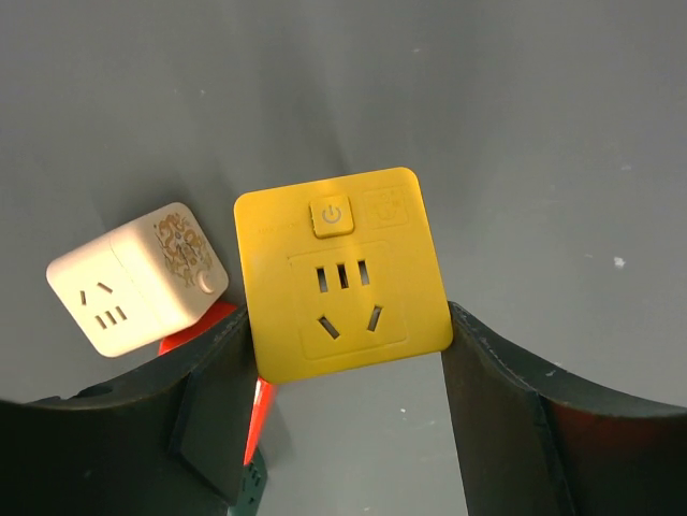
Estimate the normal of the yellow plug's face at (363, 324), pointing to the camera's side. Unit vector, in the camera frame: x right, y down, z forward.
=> x=0.04, y=-0.21, z=-0.98
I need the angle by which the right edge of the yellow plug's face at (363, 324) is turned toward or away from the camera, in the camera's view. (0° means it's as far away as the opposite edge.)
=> 5° away
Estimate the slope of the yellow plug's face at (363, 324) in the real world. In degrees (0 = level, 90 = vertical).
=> 32°
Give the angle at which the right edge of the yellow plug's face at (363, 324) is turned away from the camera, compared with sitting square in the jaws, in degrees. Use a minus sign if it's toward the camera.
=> 4
